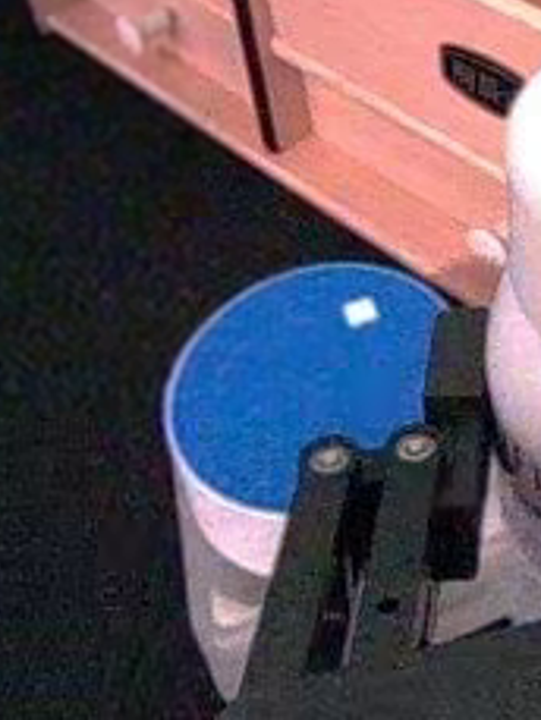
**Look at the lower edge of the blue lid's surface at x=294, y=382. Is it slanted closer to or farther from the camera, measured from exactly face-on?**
Closer

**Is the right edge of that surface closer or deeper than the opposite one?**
Closer

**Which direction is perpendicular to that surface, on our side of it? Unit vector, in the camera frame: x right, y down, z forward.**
[-0.18, -0.63, -0.75]

